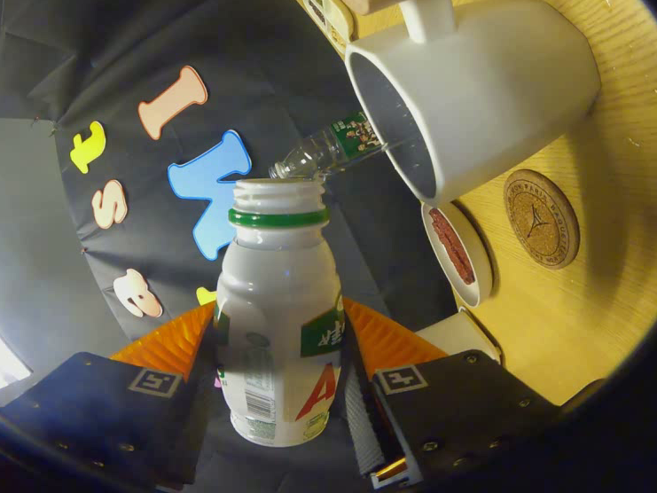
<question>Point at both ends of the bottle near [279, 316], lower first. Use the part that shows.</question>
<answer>[275, 446] and [284, 179]</answer>
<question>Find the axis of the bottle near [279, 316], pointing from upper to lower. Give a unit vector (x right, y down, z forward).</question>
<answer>x=-0.03, y=0.99, z=0.13</answer>
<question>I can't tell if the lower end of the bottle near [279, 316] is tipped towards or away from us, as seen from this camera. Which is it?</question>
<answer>away</answer>
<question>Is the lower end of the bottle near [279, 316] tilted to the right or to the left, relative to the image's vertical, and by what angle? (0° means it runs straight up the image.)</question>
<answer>left by 2°</answer>
